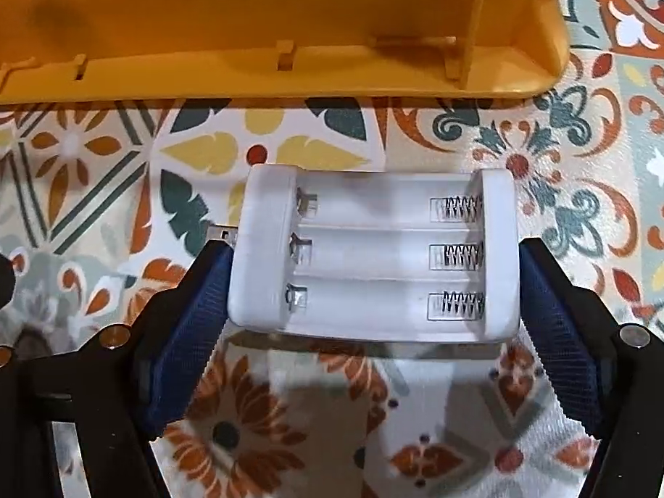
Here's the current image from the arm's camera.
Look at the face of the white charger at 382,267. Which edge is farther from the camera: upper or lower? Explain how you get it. Normal (right, down, forward): [-0.15, -0.23, -0.96]
Result: The upper edge
